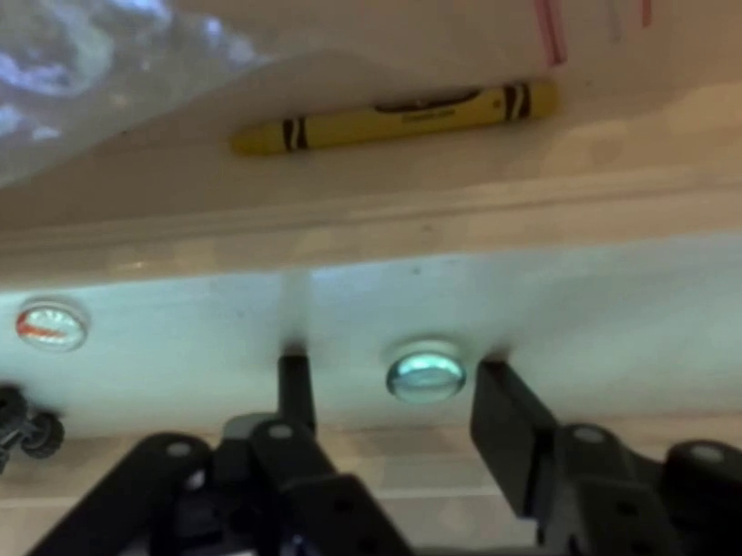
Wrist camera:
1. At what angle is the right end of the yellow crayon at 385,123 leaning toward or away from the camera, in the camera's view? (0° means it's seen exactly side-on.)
toward the camera by 1°
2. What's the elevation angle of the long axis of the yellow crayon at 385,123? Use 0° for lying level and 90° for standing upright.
1°
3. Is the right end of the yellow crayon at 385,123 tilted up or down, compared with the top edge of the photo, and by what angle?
up by 8°
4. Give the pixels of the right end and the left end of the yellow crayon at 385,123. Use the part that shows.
559,98 and 228,144
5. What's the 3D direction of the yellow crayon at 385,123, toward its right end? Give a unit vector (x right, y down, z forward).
[0.99, -0.09, -0.05]
